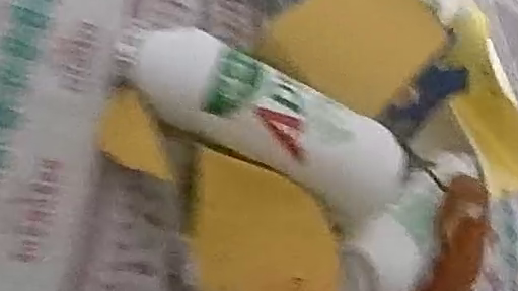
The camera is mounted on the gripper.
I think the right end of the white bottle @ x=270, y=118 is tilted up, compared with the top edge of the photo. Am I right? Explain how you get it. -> Ends: right x=399, y=194; left x=135, y=51
Result: no
